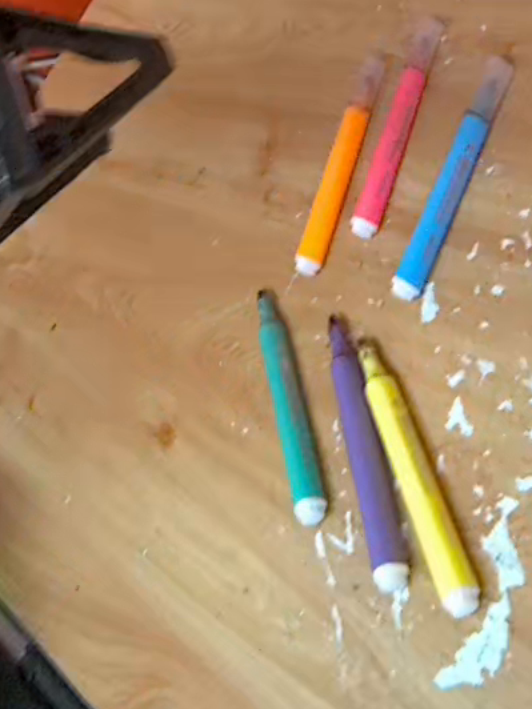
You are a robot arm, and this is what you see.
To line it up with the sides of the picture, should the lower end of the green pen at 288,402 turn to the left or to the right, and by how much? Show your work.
Ends: lower 315,525; upper 264,290
Result: turn it to the left by 12 degrees
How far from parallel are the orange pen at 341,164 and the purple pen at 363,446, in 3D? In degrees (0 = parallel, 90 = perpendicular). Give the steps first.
Ends: upper 377,55; lower 304,277
Axis, lower to upper (right, down, forward): [0.35, -0.91, 0.20]
Other ends: upper 333,316; lower 397,593
Other axis, lower to upper: [-0.15, -0.83, 0.54]
Result: 36 degrees
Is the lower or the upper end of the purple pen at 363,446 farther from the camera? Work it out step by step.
Ends: upper 333,316; lower 397,593
Axis, lower to upper (right, down, forward): [-0.15, -0.83, 0.54]
Result: the upper end
